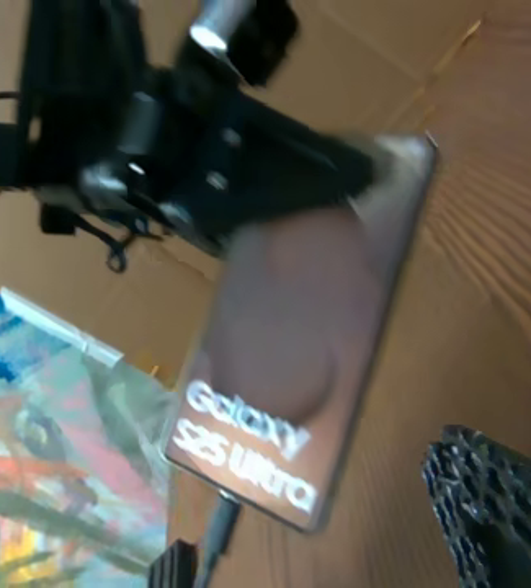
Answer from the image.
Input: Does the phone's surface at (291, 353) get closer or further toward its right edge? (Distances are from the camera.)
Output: Closer
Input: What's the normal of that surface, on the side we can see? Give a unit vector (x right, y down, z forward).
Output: (-0.32, -0.20, -0.93)
